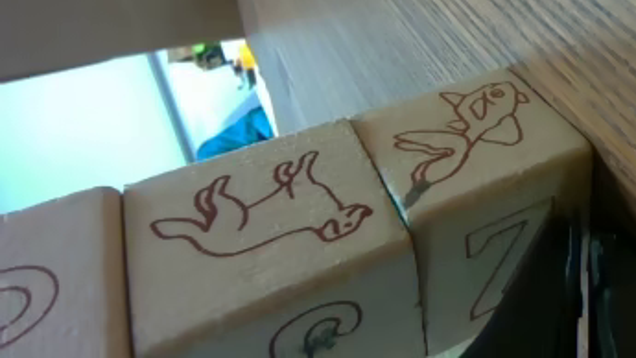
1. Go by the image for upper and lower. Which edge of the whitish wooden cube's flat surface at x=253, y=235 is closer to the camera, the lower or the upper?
Lower.
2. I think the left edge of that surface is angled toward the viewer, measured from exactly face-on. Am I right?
No.
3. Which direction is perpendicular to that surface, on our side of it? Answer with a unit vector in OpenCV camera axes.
[-0.16, -0.66, -0.74]
